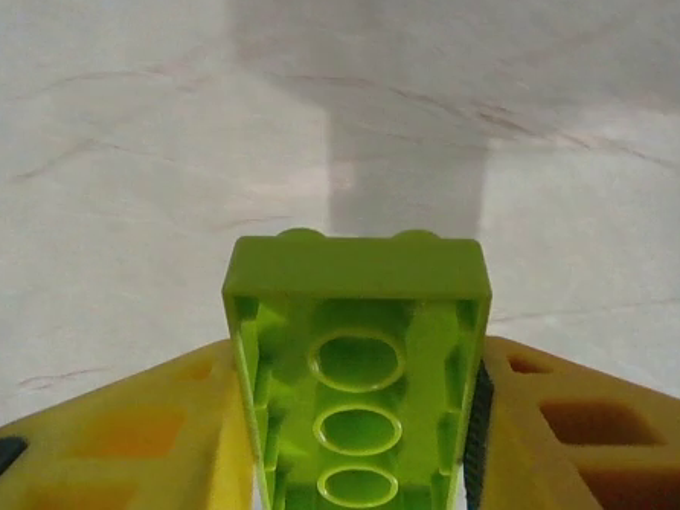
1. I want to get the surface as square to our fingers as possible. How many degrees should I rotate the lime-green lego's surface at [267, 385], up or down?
Turn it up by 3°
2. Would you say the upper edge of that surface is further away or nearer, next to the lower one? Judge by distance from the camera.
Nearer
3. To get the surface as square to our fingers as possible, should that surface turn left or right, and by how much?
Turn it right by 1°
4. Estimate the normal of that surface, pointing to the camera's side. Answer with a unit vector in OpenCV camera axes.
(-0.04, 0.64, -0.77)
